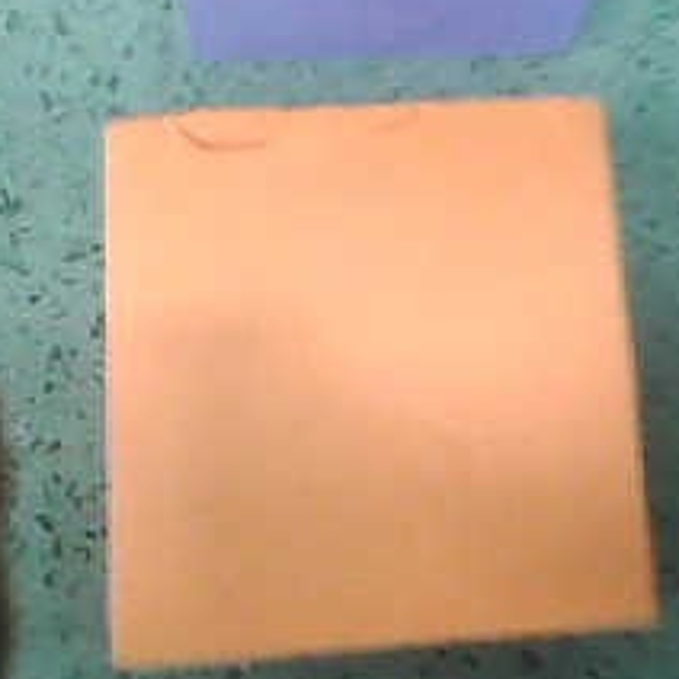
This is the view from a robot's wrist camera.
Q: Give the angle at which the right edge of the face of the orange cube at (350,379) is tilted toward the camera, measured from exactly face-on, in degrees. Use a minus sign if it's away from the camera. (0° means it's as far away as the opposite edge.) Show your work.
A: Normal (right, down, forward): x=0.02, y=-0.18, z=-0.98
Result: -1
